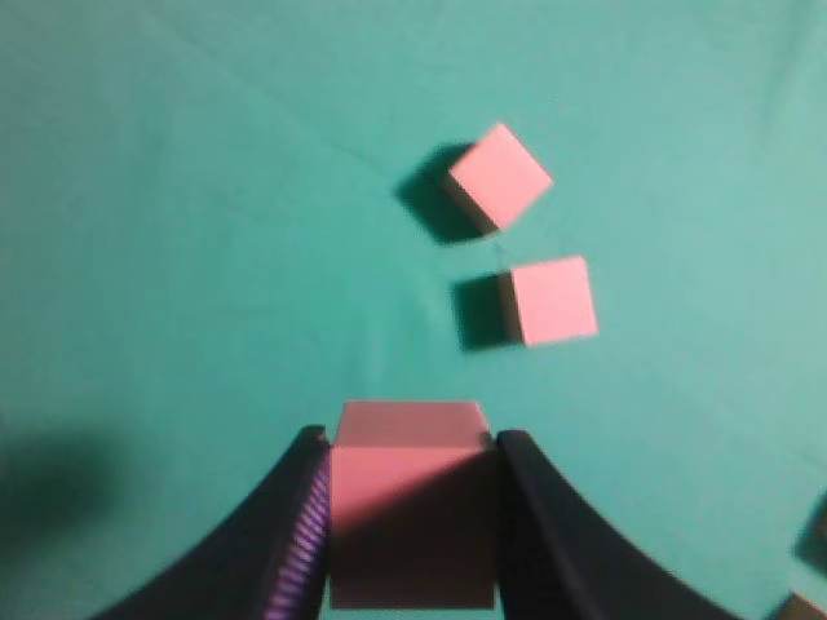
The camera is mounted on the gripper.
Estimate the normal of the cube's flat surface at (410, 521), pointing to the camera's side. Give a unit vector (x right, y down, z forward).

[0.03, 0.13, -0.99]

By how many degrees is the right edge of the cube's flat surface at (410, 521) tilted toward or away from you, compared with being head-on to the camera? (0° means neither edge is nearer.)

away by 1 degree

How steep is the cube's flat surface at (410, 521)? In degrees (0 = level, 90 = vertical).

9 degrees

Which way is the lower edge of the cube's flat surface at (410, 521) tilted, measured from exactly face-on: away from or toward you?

away

